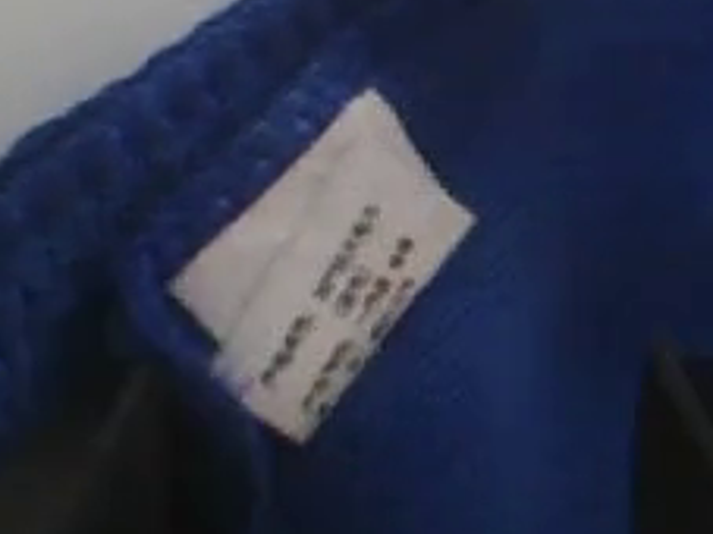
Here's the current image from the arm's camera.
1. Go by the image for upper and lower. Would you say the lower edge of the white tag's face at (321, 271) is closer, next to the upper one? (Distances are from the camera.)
No.
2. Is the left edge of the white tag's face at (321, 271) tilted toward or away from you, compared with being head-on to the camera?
Toward.
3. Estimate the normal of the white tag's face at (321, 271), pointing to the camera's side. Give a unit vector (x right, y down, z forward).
x=0.64, y=0.19, z=-0.75
